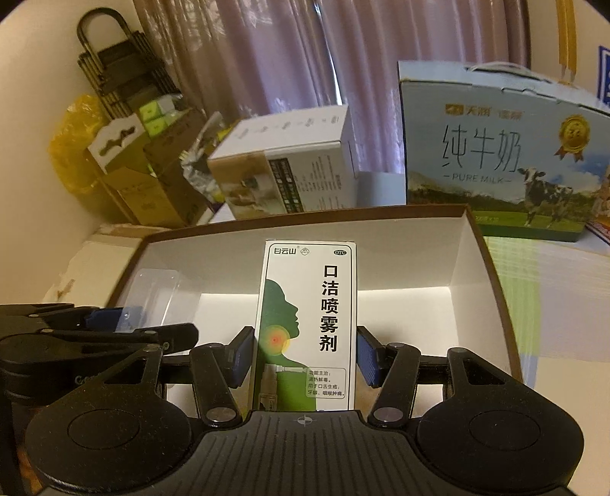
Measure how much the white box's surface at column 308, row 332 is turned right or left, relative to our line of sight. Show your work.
Normal (right, down, forward): [-0.05, -0.47, -0.88]
Result: 2° left

